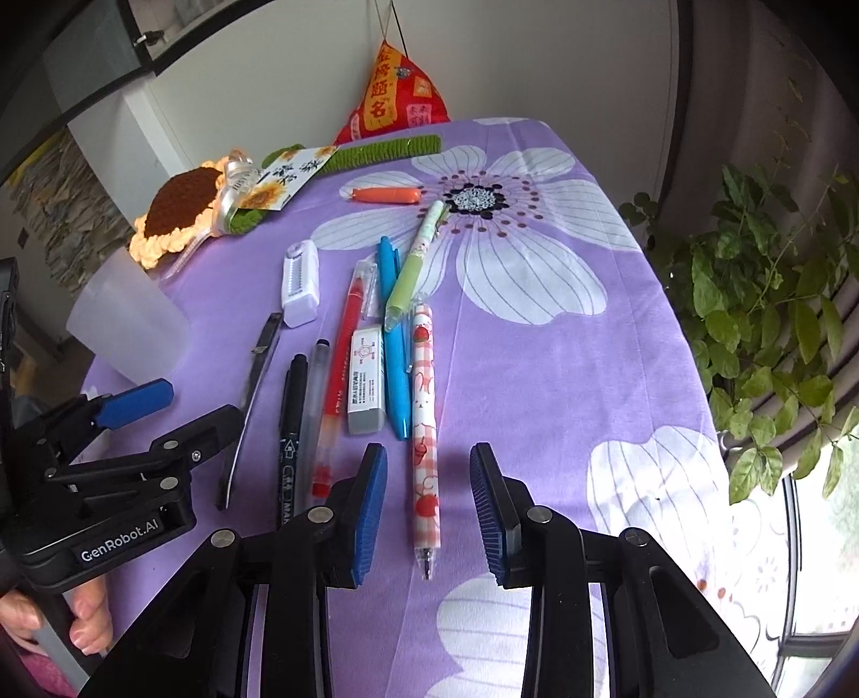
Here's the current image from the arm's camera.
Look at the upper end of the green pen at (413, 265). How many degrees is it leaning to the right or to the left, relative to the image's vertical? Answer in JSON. {"direction": "right", "degrees": 21}
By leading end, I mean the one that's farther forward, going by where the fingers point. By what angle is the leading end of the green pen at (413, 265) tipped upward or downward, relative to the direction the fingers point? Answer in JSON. {"direction": "up", "degrees": 43}
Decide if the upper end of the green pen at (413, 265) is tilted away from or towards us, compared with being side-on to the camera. Away
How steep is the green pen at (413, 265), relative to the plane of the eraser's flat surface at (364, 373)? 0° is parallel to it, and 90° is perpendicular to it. 4°
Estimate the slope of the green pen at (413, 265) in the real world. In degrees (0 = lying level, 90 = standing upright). 4°
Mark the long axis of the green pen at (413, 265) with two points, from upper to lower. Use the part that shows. (439, 199) and (388, 331)
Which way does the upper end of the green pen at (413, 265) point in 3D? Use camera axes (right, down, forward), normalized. (0.20, -0.79, 0.57)
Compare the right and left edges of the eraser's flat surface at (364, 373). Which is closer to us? Right
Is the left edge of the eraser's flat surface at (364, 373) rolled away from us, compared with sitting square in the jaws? Yes
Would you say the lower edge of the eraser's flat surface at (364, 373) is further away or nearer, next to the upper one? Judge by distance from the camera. Nearer
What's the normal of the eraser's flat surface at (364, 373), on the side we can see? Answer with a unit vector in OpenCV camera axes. (-0.17, -0.55, -0.82)
